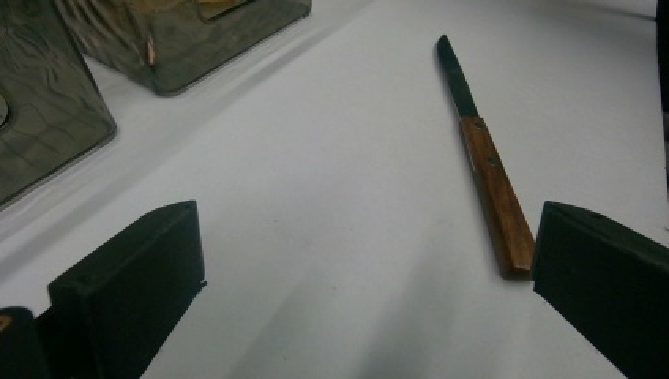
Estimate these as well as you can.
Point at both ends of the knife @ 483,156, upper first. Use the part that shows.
441,37 and 525,279
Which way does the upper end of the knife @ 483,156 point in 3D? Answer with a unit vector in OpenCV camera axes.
x=0.05, y=-0.75, z=0.66
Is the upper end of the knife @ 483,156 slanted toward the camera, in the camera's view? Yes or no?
No.
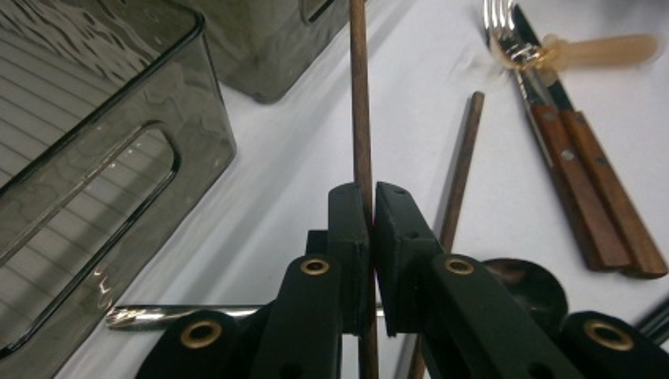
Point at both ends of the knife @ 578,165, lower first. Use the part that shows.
634,280 and 529,63
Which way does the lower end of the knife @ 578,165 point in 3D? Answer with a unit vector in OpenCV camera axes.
x=0.04, y=0.86, z=-0.50
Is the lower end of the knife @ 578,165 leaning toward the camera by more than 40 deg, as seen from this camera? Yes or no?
No.
